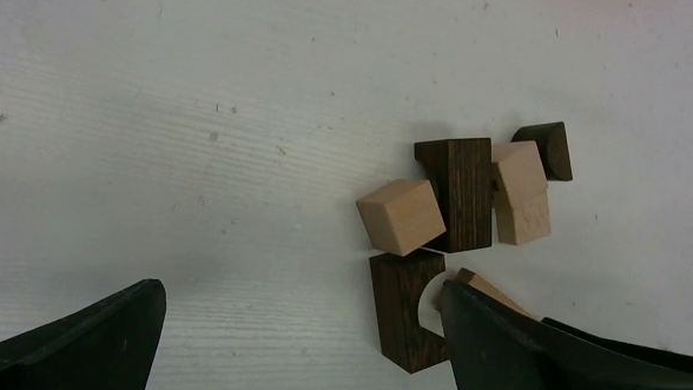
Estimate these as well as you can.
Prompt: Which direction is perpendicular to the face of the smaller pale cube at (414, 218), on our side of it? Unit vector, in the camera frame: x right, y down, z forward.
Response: [0.42, 0.03, -0.91]

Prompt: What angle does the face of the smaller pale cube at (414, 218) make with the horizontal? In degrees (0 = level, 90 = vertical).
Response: 2 degrees

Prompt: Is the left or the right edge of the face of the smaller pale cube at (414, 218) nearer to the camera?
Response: left

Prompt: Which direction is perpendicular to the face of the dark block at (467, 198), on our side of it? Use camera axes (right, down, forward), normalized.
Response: [0.43, 0.03, -0.90]

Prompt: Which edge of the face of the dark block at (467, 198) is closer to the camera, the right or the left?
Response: left

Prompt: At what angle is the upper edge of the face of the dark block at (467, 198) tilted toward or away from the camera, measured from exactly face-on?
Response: 3 degrees toward

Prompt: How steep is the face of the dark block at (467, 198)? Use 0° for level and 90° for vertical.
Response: 1 degree

